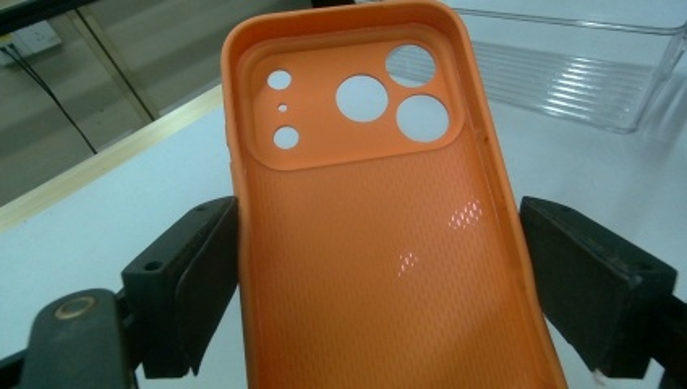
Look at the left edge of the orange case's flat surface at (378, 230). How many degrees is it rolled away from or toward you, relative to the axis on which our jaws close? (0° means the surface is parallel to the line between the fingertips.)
0°
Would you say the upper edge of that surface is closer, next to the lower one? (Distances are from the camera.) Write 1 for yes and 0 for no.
0
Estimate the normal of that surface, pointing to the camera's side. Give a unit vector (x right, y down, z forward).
(0.00, -0.25, -0.97)
